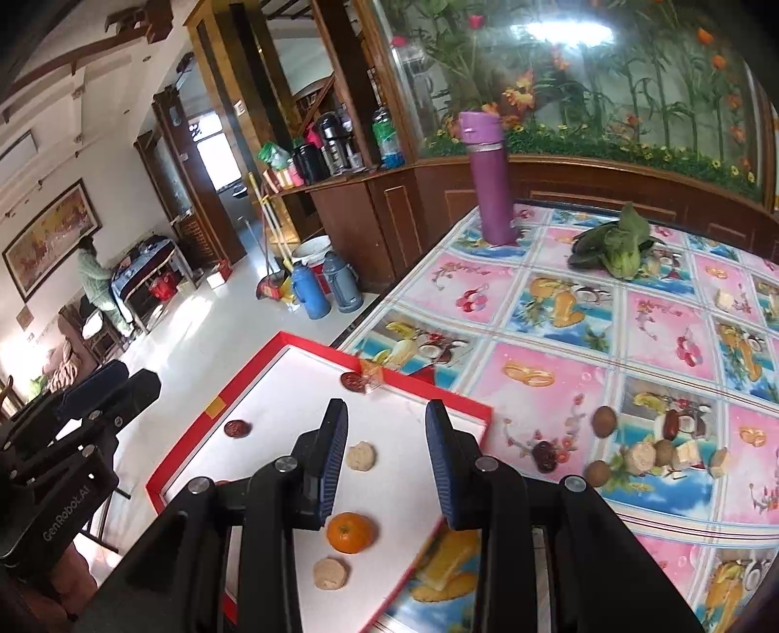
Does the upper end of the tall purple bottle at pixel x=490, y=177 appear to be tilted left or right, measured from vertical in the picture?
left
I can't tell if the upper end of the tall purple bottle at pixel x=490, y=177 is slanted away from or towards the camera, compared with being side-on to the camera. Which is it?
towards the camera
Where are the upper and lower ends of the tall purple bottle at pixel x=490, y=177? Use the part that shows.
x=477, y=109 and x=499, y=246
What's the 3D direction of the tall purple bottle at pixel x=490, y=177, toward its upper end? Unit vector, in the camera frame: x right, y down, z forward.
(-0.27, -0.75, -0.60)
